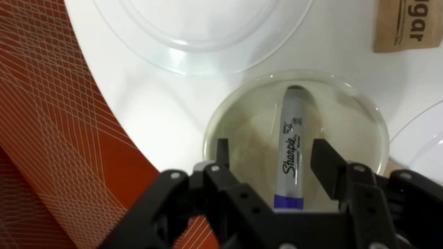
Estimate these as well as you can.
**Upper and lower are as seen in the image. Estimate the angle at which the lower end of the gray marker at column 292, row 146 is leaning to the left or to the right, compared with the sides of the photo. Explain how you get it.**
Ends: lower column 288, row 209; upper column 295, row 85
Result: 3° left

